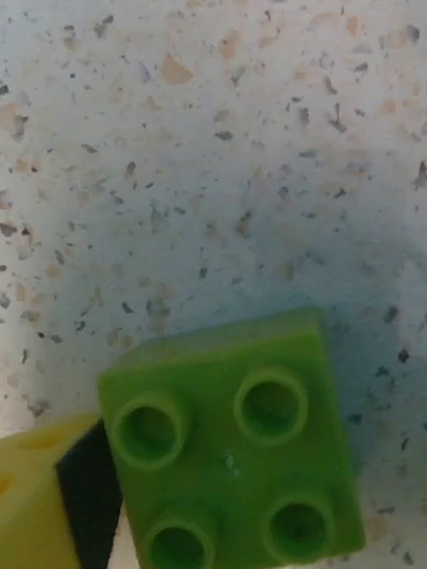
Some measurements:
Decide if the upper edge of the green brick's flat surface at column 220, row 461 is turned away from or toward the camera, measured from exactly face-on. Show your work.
Normal (right, down, forward): [-0.18, 0.11, -0.98]
Result: toward the camera
